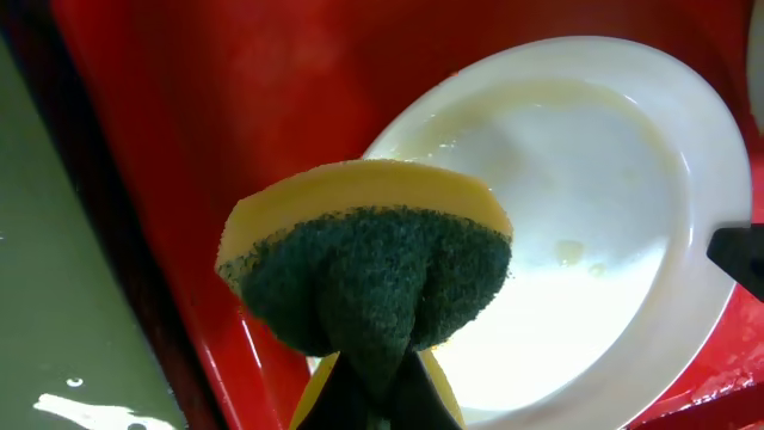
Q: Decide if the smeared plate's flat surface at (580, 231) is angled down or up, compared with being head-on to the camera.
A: down
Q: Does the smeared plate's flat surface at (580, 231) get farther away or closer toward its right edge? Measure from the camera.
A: farther away
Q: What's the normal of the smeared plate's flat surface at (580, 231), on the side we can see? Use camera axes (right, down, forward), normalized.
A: (0.20, 0.33, -0.92)
